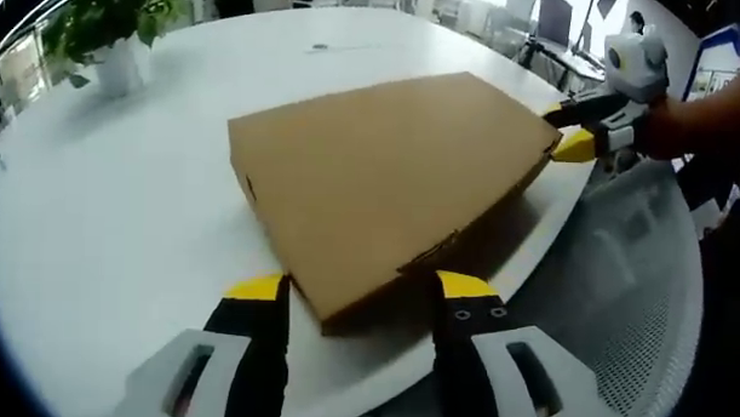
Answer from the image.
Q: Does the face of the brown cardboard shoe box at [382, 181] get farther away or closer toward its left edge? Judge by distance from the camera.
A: Closer.
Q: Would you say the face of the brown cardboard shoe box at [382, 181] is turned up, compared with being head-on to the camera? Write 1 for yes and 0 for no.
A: 1
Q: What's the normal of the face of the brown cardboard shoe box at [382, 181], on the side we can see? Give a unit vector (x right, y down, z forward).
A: [0.14, -0.59, -0.79]
